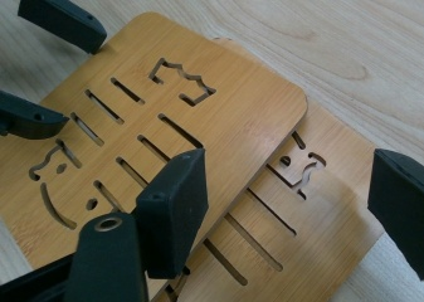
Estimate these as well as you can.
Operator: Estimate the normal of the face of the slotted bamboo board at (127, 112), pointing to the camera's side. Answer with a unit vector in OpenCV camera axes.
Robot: [-0.30, -0.35, -0.89]
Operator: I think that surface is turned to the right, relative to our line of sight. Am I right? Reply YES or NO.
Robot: NO
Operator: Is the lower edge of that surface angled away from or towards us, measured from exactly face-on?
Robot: Towards us.
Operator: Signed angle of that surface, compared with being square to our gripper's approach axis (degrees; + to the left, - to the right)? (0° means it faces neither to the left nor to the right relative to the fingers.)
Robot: 9
